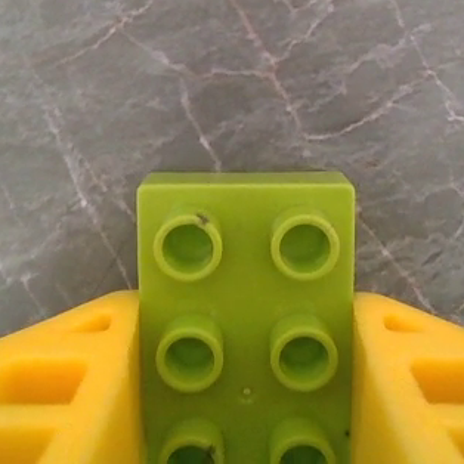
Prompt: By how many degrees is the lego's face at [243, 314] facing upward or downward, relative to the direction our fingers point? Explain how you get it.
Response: Normal (right, down, forward): (-0.03, 0.25, -0.97)
Fingers: (0.02, -0.61, 0.79)
Result: 23° up

